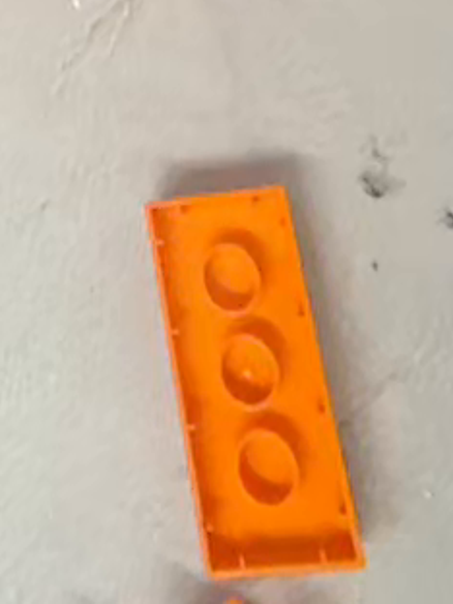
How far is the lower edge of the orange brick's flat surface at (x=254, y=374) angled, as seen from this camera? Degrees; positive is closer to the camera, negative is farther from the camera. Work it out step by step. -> Normal (right, down, forward): (-0.06, 0.02, -1.00)
Result: -3
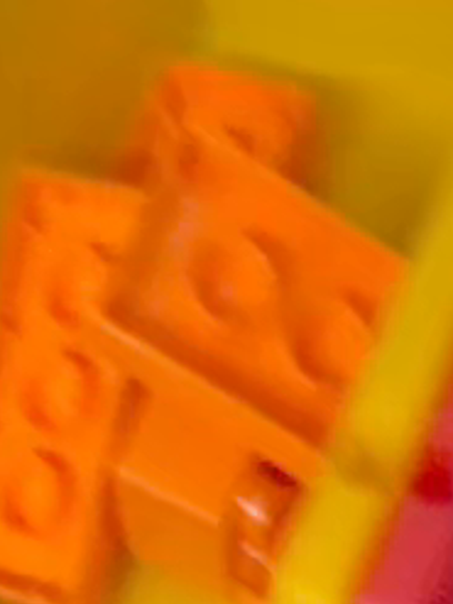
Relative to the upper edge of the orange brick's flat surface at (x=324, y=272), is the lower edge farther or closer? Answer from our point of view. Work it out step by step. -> Normal (right, down, forward): (-0.11, -0.46, -0.88)
Result: Closer
